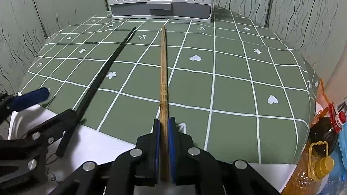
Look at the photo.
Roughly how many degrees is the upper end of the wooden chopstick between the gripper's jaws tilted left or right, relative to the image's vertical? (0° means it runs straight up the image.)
0°
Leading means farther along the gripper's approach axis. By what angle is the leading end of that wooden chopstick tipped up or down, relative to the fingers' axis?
up by 31°
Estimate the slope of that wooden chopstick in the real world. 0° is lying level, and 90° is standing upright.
0°
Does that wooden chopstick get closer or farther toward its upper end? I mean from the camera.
farther
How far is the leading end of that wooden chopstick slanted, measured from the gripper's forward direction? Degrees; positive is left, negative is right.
0
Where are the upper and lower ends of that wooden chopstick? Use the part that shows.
x=163, y=24 and x=164, y=181
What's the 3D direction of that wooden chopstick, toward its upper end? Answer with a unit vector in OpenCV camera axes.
x=-0.05, y=-0.76, z=0.65
